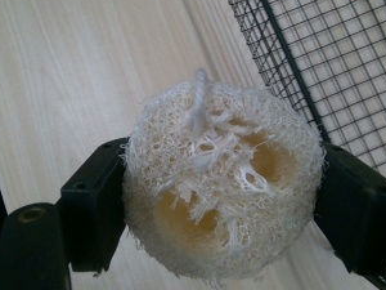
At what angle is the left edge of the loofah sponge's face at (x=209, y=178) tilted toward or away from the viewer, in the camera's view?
3° toward the viewer.
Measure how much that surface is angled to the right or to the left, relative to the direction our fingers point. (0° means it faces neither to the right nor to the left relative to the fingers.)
1° to the left.
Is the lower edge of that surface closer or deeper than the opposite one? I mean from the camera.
Deeper.
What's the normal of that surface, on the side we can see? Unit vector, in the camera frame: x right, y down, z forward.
(0.00, 0.21, -0.98)
